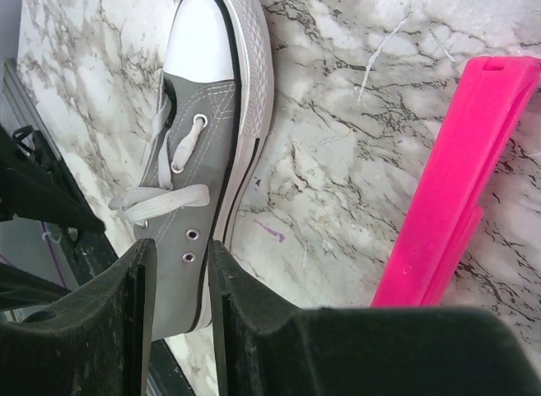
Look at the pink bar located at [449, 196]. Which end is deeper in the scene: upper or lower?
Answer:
Lower.
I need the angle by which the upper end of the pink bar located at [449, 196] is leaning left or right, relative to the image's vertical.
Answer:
Right by 22 degrees.
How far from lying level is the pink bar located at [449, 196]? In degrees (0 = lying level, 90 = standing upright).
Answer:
1 degree.
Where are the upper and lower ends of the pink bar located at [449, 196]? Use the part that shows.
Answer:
[507, 55] and [399, 318]
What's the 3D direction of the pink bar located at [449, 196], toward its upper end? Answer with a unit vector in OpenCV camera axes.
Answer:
(0.21, -0.93, -0.30)
